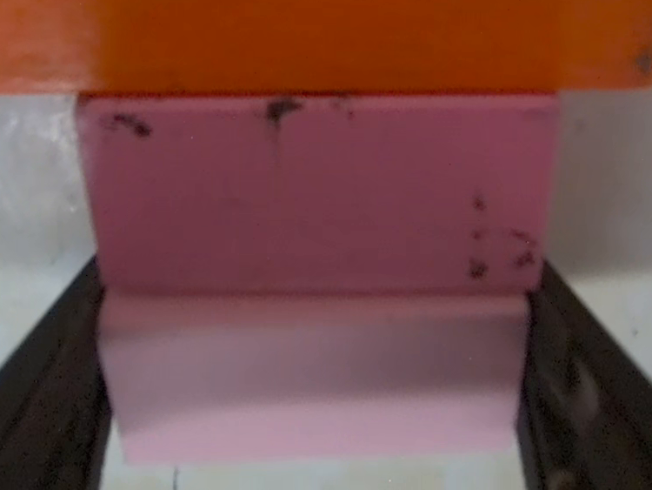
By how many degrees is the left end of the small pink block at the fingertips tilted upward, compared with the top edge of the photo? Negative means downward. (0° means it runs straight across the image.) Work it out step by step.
Ends: left <90, 391>; right <540, 373>
Result: -2

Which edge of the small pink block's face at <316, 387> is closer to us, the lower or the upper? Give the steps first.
Normal (right, down, forward): [0.05, 0.68, -0.73]
Result: upper

